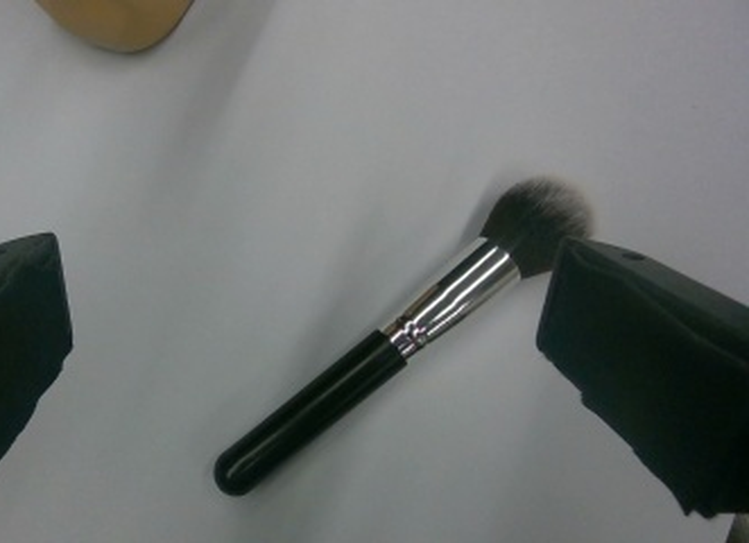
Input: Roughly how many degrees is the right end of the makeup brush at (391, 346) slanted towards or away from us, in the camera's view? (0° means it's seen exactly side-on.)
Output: 4 degrees away from us
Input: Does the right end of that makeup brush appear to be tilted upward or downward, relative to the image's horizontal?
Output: Upward
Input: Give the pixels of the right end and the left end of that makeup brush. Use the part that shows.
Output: (580, 195) and (217, 483)
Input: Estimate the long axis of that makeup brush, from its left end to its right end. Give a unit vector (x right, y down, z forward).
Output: (0.77, -0.63, 0.12)
